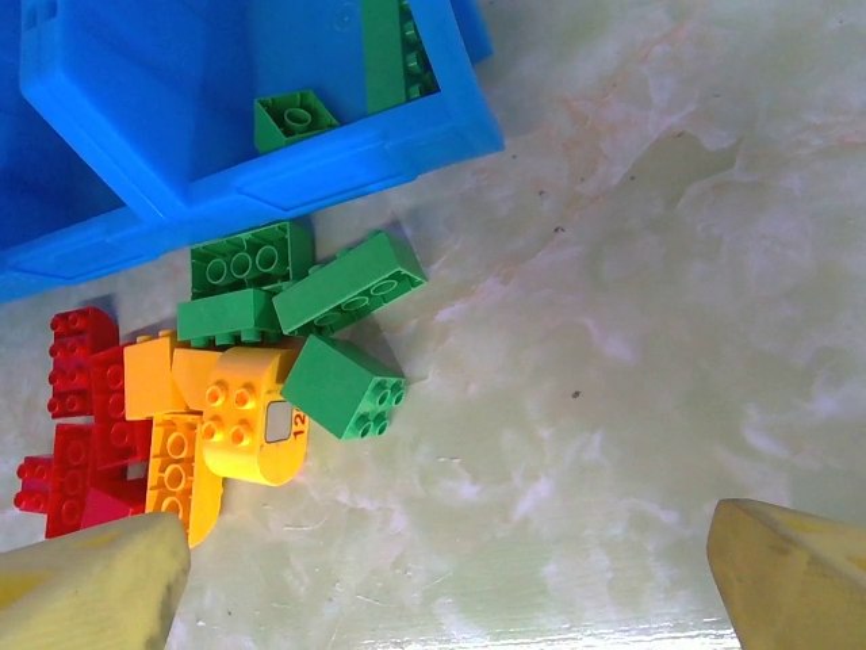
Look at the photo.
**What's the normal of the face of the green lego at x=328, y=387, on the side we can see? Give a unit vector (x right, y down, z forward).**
[-0.35, -0.12, -0.93]

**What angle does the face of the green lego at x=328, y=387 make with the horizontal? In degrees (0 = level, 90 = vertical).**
0°

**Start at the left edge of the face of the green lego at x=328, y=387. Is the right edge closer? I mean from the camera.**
yes

